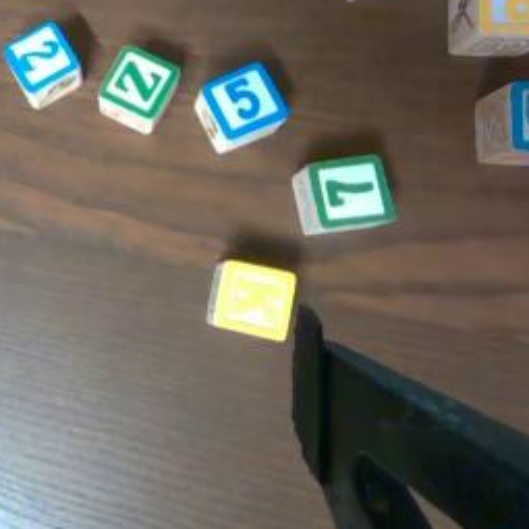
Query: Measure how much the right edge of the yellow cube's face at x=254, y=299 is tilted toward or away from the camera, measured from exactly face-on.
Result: 7° away from the camera
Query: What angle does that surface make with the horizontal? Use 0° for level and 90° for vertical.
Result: 3°
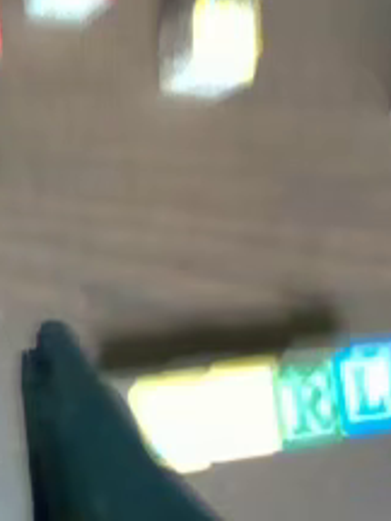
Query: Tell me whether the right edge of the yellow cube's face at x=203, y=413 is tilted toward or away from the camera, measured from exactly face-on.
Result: Away from the camera
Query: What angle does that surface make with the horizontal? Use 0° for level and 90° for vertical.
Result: 1°
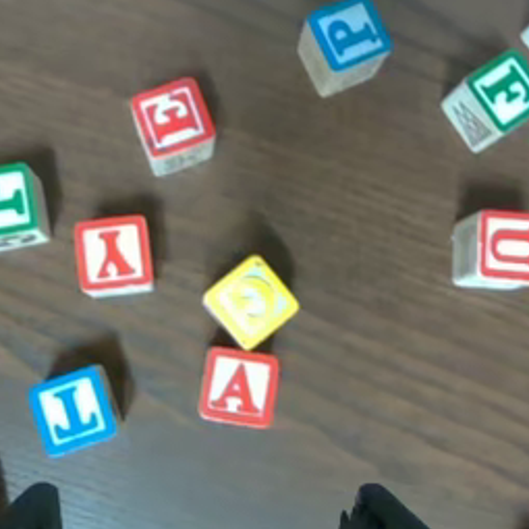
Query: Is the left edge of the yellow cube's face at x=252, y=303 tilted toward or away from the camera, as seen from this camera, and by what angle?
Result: 6° toward the camera
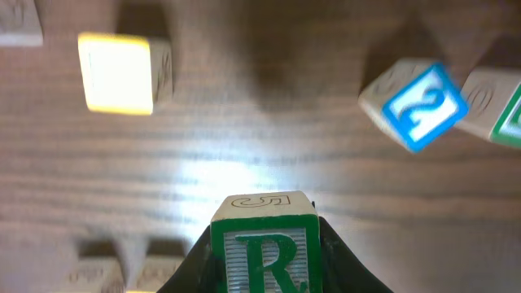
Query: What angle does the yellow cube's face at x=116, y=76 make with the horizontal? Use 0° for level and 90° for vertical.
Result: 2°
